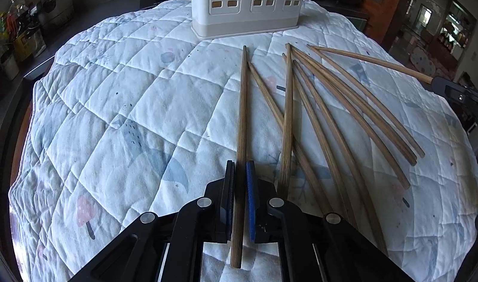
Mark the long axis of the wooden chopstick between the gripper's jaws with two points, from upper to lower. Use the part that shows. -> (245, 45) and (236, 268)
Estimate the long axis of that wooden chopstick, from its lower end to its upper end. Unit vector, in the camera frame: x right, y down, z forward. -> (0.04, -0.85, 0.52)
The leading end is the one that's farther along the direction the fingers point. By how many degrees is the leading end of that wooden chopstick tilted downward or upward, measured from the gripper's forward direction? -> 37° up
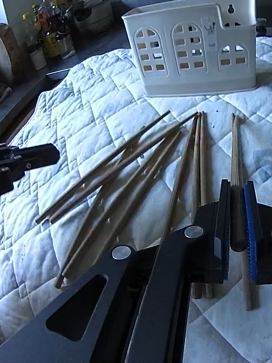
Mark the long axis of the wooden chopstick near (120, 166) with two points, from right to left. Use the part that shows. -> (195, 113) and (50, 220)
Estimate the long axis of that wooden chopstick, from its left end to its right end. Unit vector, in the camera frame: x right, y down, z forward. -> (0.79, -0.60, 0.09)
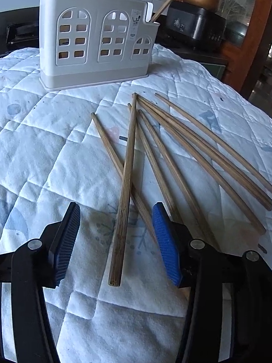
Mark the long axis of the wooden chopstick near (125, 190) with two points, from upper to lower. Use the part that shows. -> (135, 93) and (113, 286)
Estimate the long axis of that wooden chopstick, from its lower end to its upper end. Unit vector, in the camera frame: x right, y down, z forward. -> (0.06, -0.79, 0.61)
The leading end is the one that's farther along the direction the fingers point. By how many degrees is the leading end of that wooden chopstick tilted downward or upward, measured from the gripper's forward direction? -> 31° up
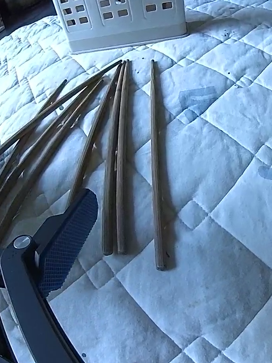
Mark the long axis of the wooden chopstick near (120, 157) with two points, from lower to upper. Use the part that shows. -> (121, 253) and (127, 60)
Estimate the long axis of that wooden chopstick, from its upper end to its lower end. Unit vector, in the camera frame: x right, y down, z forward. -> (0.02, 0.84, -0.54)
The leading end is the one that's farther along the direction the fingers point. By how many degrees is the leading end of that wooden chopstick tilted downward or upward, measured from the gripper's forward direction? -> 29° up
